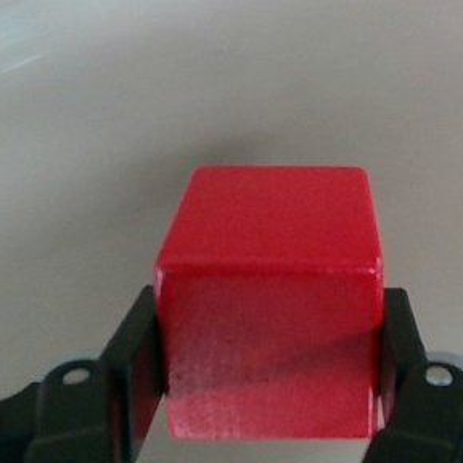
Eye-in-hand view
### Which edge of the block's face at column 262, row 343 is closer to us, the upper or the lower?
The upper edge.

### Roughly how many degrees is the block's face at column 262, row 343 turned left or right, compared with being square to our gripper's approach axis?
2° left.

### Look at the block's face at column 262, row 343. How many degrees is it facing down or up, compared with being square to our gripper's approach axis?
9° down.

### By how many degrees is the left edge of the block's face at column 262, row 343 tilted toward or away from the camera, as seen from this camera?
7° away from the camera.

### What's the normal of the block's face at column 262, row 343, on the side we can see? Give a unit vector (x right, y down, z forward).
x=-0.14, y=0.45, z=-0.88

